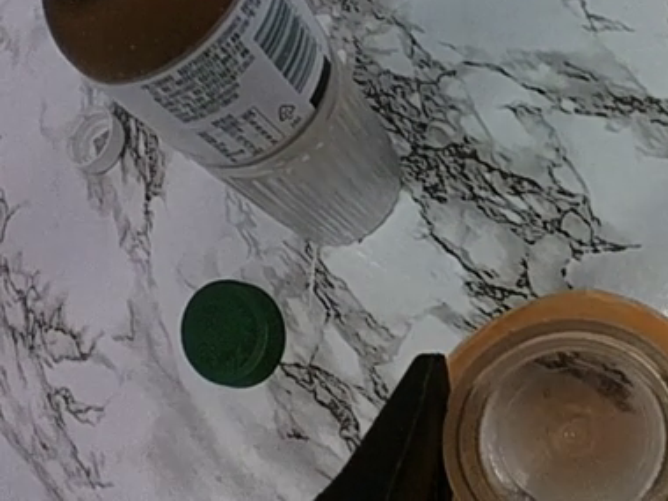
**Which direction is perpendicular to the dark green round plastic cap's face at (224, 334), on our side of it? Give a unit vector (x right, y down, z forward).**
[-0.33, -0.18, -0.93]

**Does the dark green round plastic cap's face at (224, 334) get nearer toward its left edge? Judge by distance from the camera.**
no

